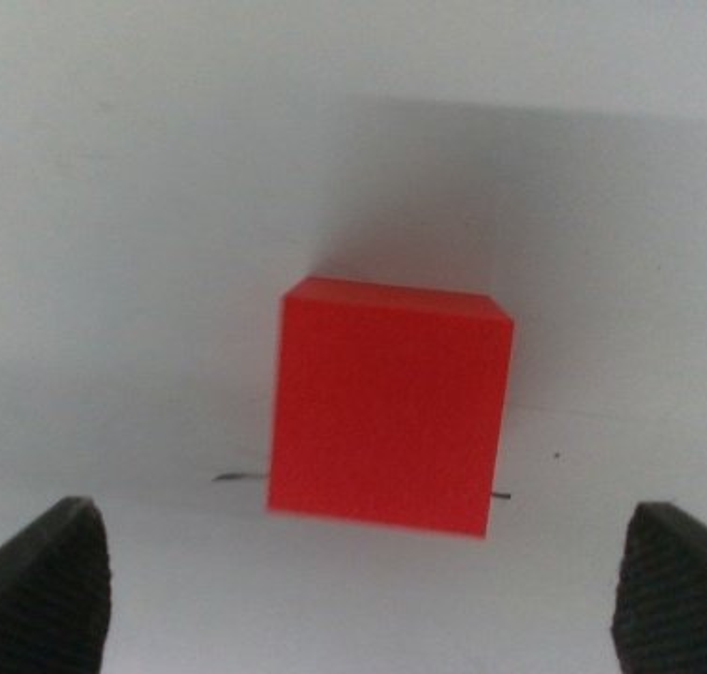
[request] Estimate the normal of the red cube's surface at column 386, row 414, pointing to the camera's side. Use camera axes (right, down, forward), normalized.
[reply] (-0.08, 0.18, -0.98)
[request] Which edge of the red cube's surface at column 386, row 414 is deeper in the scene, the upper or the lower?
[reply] the lower edge
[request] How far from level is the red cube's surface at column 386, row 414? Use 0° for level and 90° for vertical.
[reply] 3 degrees
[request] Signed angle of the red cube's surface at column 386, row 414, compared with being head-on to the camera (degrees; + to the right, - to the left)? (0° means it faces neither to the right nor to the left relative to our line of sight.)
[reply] -2
